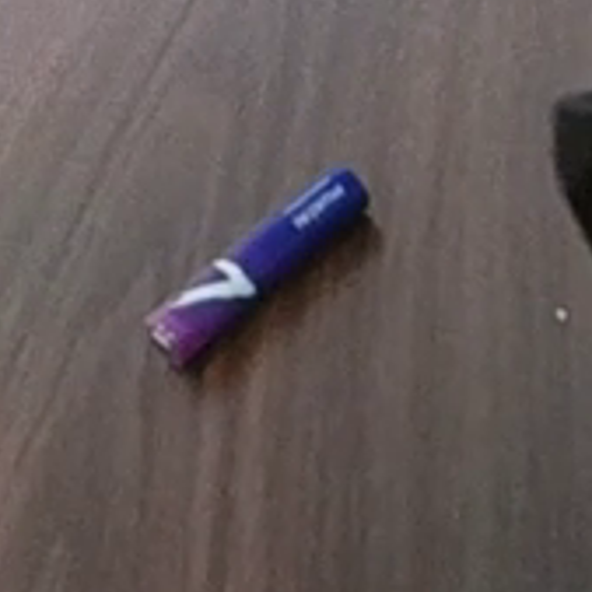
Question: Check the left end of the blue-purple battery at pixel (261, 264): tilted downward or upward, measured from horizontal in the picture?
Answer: downward

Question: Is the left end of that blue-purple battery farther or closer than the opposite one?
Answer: closer

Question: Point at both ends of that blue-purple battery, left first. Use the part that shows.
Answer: (162, 349) and (363, 183)

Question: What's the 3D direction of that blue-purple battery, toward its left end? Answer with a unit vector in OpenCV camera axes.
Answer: (-0.73, 0.60, -0.33)

